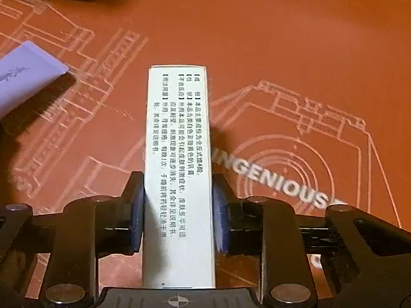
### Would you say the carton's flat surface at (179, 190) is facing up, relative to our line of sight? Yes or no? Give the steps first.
Normal (right, down, forward): (0.03, -0.42, -0.91)
Result: yes

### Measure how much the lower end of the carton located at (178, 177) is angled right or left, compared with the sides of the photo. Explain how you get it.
Ends: lower (179, 288); upper (177, 65)
Result: right by 1°

